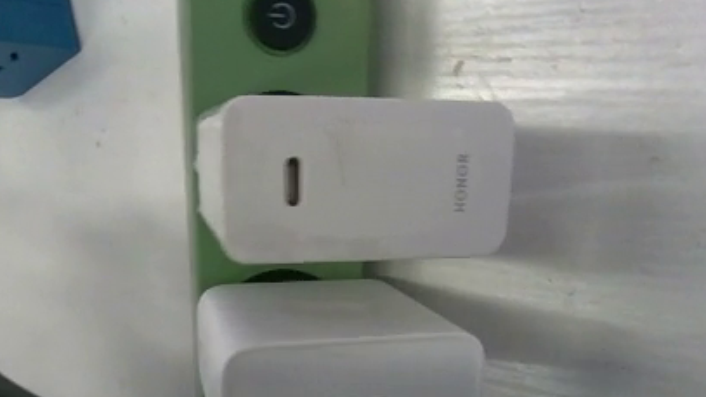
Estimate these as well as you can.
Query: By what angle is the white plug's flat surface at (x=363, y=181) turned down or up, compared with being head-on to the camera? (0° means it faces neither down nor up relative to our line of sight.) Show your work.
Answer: Normal (right, down, forward): [0.25, 0.09, -0.96]
Result: 4° down
